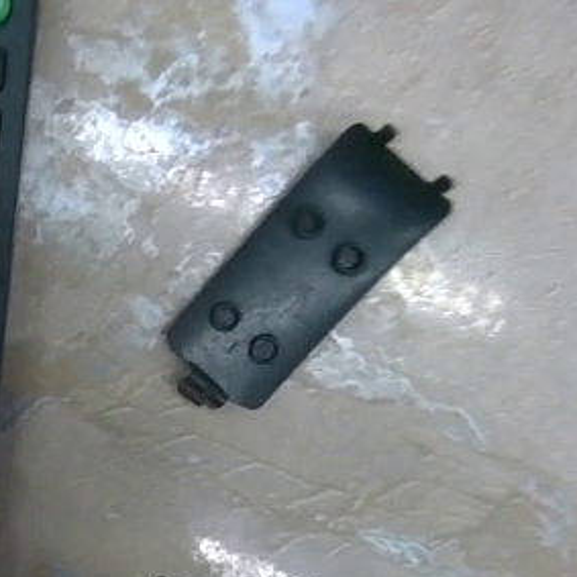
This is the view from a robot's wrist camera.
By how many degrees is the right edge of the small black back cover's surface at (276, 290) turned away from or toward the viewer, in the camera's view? 13° away
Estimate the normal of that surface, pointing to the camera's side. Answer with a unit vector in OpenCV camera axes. [0.24, 0.01, -0.97]
